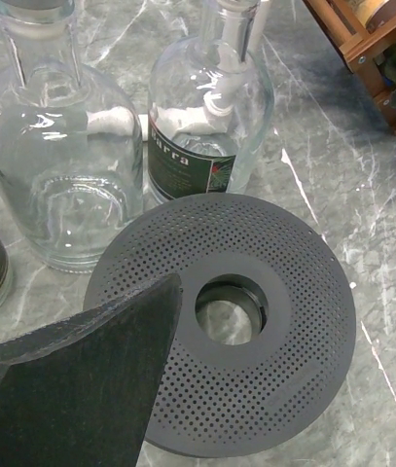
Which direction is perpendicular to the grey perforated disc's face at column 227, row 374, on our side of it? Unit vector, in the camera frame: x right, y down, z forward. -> [0.11, -0.45, -0.89]
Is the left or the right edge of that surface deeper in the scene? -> right
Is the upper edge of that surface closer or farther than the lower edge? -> farther
